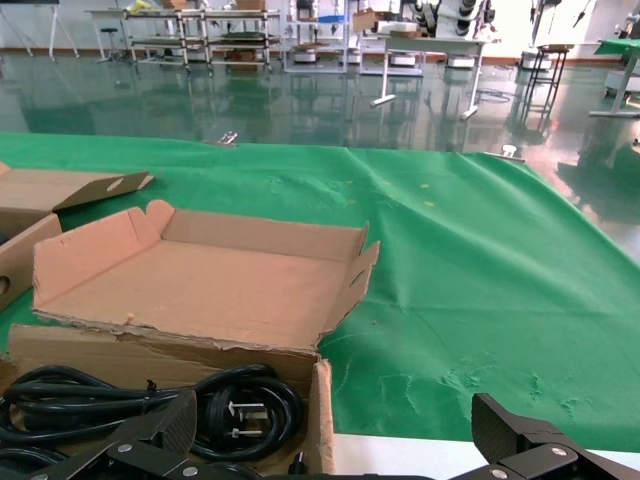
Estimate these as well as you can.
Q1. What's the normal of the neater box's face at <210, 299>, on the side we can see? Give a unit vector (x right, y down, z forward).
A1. x=0.05, y=-0.93, z=-0.37

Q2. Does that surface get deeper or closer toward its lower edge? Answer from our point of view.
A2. closer

